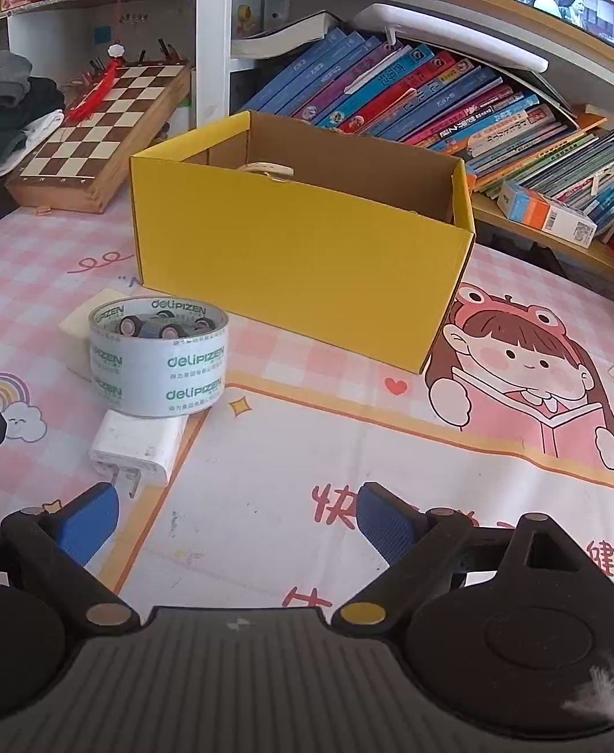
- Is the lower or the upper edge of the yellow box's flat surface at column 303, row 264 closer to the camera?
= upper
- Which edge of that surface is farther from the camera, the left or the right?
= left
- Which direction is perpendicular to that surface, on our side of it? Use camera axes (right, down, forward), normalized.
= [-0.31, 0.65, -0.69]
